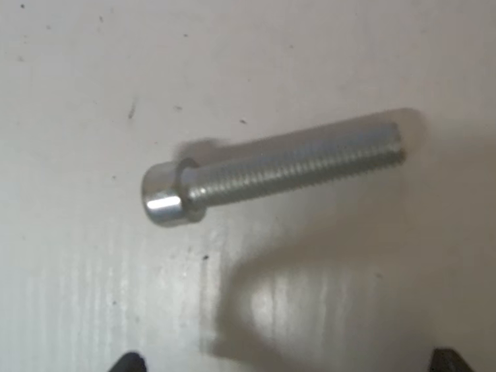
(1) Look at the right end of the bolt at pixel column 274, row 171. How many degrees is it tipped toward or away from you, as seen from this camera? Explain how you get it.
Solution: Ends: right column 402, row 139; left column 143, row 204
Axis, left to right (right, down, forward): (0.92, -0.20, -0.35)
Result: 18 degrees toward me.
